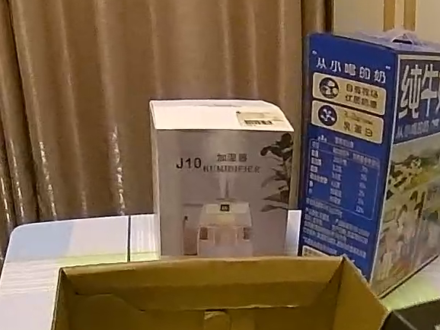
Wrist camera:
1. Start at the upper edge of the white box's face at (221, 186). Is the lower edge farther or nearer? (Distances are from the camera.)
Farther
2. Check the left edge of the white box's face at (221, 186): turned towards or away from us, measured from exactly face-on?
Towards
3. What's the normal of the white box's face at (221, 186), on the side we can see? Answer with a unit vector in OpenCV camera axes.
(0.14, 0.30, -0.94)
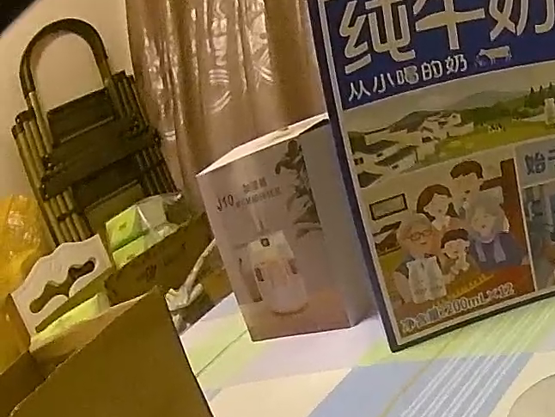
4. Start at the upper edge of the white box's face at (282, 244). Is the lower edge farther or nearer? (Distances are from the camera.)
Farther
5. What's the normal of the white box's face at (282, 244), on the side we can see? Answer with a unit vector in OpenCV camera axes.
(-0.62, 0.31, -0.72)
